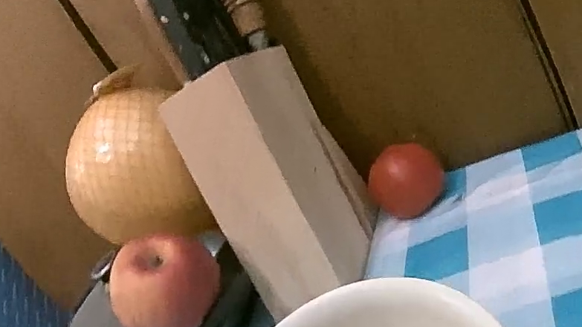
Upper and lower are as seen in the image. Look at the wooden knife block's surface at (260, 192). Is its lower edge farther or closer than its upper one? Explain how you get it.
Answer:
Normal (right, down, forward): [-0.32, 0.27, -0.91]
Result: Farther.
